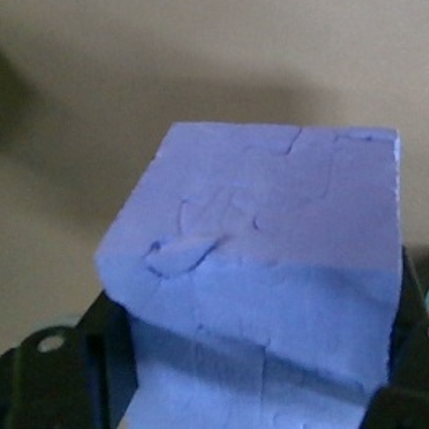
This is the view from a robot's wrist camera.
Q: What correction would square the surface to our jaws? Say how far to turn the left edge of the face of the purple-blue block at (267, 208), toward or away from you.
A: 0 degrees
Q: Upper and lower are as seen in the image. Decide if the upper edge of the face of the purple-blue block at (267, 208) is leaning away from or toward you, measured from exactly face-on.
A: Away from me
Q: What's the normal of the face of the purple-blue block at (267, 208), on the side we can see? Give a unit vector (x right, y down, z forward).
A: [-0.07, -0.83, -0.55]
